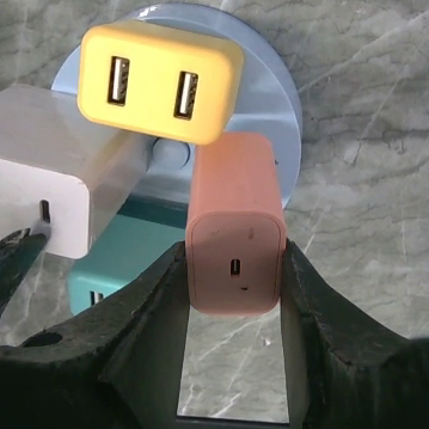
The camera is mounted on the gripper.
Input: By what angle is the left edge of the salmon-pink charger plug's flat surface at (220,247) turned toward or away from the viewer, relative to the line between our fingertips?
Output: 3 degrees toward.
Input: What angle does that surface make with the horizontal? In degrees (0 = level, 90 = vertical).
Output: 8 degrees.
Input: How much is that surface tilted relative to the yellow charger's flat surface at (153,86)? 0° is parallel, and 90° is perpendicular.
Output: 11 degrees.
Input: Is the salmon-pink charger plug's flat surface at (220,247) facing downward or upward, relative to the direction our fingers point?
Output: Up.
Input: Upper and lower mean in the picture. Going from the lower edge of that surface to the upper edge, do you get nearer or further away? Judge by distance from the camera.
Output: Nearer.
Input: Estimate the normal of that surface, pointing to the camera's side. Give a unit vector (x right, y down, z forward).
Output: (-0.02, 0.57, -0.82)
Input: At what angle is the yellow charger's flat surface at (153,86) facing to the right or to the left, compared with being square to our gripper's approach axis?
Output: 2 degrees left.
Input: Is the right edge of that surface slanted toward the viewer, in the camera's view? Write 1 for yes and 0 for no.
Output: 1
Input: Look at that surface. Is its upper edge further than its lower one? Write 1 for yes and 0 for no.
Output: 0
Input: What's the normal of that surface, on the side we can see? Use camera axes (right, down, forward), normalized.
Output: (-0.12, 0.42, -0.90)
